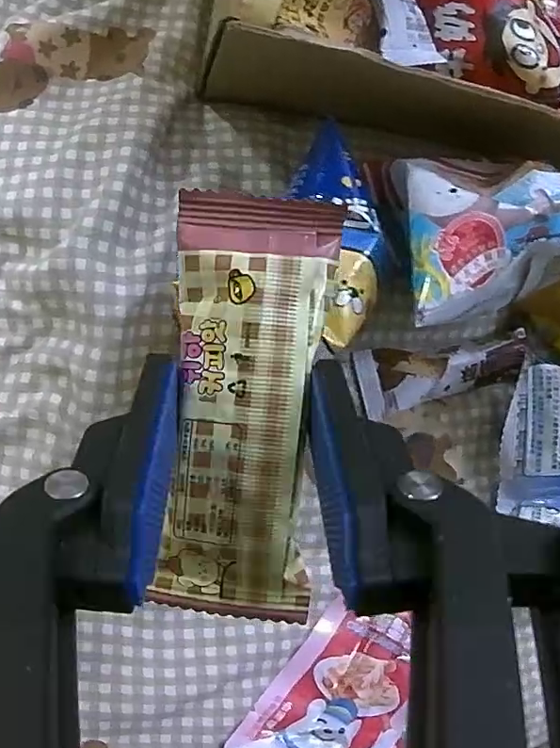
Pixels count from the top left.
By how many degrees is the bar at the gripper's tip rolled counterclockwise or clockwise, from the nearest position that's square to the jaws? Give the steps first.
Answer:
Ends: upper column 261, row 195; lower column 227, row 614
Axis, lower to upper (right, down, forward): (0.07, -0.99, -0.07)
Fingers: (-0.08, -0.50, 0.87)
Result: clockwise by 5°
